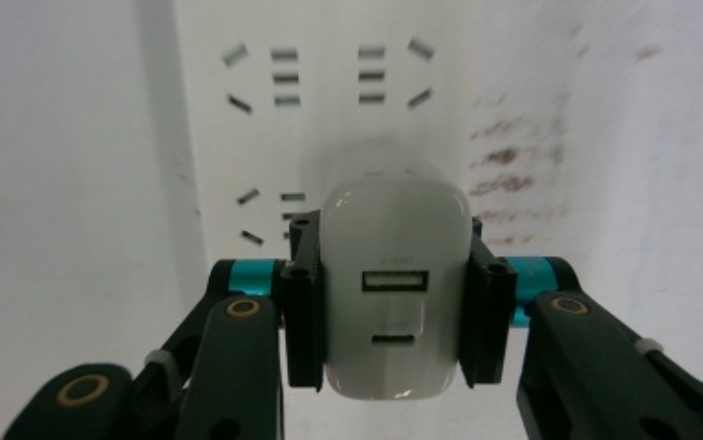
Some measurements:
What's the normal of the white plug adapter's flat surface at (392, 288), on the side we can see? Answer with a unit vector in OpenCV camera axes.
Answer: (0.03, 0.26, -0.97)
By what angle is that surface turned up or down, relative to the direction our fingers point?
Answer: 3° up
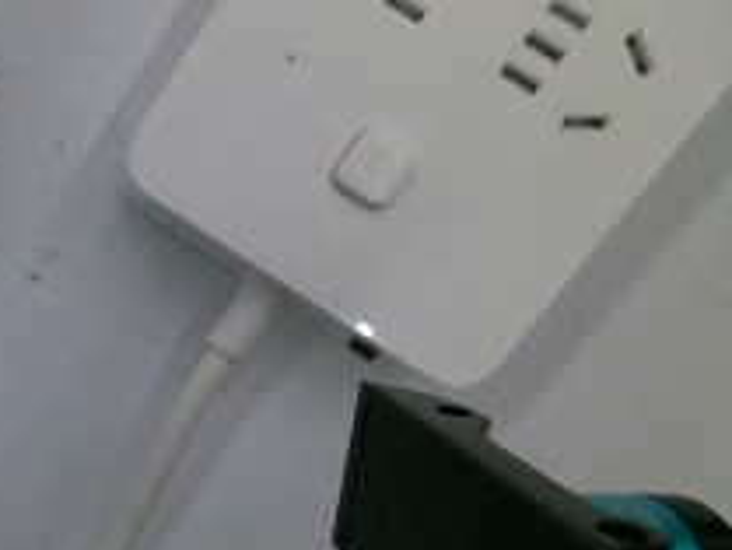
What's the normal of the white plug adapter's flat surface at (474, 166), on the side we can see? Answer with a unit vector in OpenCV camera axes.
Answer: (0.29, -0.02, -0.96)
